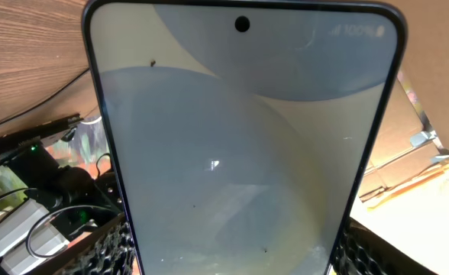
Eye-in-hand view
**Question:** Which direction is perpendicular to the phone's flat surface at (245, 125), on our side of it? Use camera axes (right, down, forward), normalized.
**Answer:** (-0.08, 0.44, -0.90)

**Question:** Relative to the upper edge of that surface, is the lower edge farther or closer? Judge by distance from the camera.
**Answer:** farther

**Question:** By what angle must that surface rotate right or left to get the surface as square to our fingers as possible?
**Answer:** turn it 1 degree right

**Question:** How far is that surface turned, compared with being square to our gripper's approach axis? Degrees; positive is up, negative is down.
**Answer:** 0

